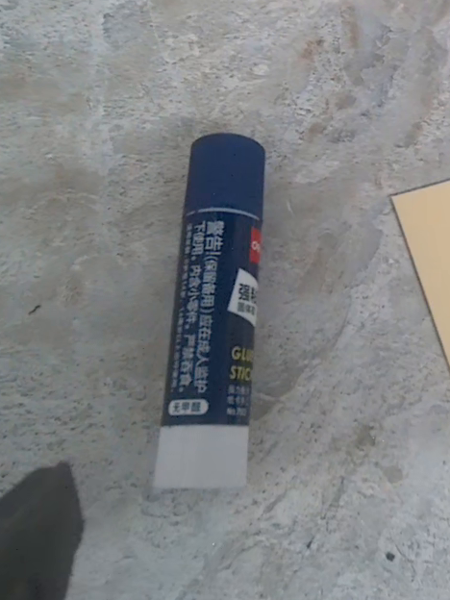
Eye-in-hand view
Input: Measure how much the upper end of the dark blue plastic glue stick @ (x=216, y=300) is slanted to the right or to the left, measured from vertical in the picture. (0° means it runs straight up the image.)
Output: to the right by 5°
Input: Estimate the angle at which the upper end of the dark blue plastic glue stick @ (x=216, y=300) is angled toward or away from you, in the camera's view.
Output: away from me by 12°
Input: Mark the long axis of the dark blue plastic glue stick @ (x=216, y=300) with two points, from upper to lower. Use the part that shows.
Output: (x=231, y=133) and (x=200, y=488)
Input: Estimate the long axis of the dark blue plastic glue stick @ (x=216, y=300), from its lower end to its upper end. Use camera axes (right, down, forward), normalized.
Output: [0.06, -0.98, 0.20]
